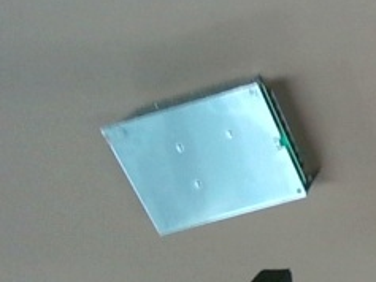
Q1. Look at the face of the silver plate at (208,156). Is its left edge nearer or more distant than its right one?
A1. More distant

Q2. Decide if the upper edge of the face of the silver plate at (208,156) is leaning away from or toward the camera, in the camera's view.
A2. Toward the camera

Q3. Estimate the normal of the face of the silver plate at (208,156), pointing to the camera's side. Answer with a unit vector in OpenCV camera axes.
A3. [-0.40, 0.40, -0.83]

